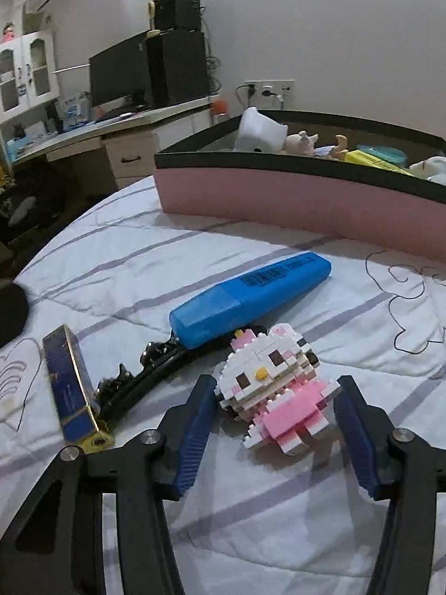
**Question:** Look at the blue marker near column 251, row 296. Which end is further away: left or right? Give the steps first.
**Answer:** Ends: right column 328, row 258; left column 175, row 335
Axis, left to right (right, down, forward): (0.80, -0.38, 0.48)
Result: Right.

